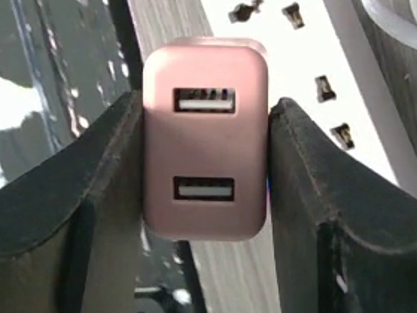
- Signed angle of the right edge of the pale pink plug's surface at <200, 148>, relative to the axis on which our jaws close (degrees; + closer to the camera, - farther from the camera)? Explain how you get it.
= Normal (right, down, forward): x=-0.08, y=0.23, z=-0.97
Line between the fingertips: x=1.00, y=0.00, z=-0.01
Result: 4
